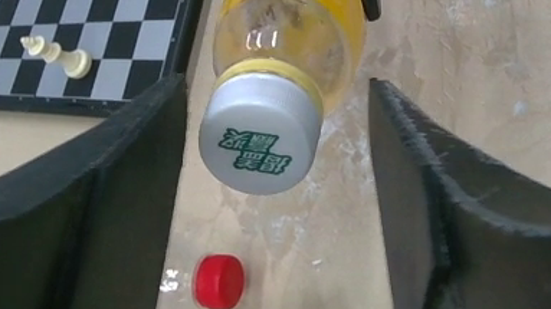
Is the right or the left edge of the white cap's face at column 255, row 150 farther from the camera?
Left
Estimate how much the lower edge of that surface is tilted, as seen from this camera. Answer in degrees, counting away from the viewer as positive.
40
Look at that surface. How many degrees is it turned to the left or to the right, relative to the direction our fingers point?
4° left
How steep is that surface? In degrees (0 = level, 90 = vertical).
54°
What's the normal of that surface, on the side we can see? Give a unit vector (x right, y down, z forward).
[-0.10, 0.64, -0.76]
